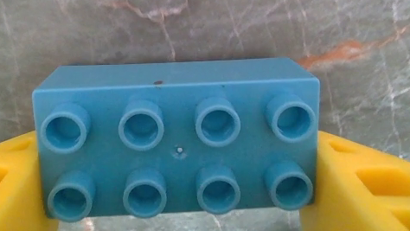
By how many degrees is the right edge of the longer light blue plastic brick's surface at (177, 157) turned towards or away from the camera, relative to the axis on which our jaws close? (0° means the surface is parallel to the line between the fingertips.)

away by 4 degrees

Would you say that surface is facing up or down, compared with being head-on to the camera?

down

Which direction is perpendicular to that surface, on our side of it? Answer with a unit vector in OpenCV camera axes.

[0.12, 0.35, -0.93]

